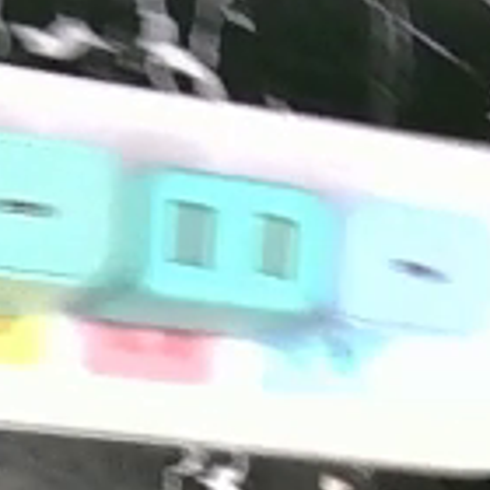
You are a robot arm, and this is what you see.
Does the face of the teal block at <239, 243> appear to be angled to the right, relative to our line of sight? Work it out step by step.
Normal (right, down, forward): (0.37, -0.16, -0.91)
Result: Yes.
